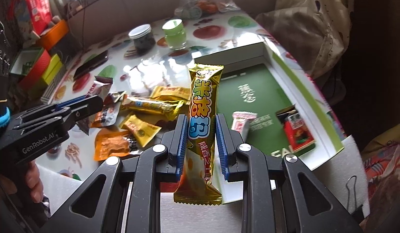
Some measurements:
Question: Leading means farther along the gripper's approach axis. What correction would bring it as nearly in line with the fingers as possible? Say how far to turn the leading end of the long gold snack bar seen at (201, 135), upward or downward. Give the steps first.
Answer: Ends: upper (206, 64); lower (194, 204)
Axis, lower to upper (right, down, forward): (0.08, -0.93, 0.36)
Fingers: (-0.01, -0.48, 0.87)
Result: Turn it 40° down.

